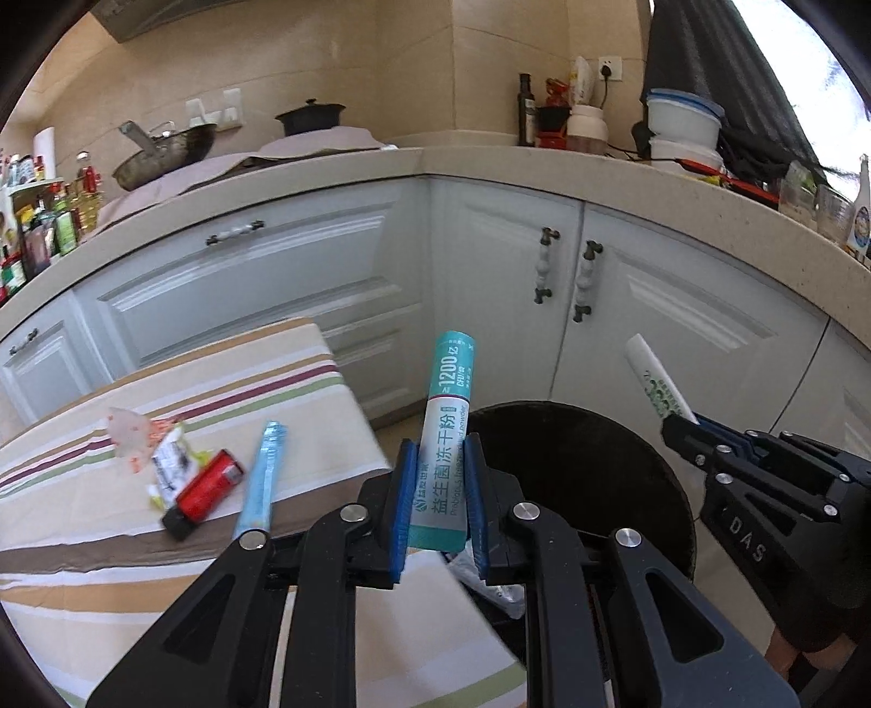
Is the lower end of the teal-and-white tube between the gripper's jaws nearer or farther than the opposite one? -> Nearer
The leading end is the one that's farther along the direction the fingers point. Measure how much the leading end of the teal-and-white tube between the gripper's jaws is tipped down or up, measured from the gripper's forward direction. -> 45° up
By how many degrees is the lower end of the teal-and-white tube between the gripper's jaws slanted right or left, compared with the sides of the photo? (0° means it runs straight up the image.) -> 6° left
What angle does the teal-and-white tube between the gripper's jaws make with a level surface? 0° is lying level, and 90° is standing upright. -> 23°
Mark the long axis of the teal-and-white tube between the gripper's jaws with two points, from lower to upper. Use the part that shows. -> column 432, row 550 and column 456, row 331
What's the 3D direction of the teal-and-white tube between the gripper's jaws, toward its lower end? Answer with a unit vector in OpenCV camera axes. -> (-0.12, 0.84, -0.53)
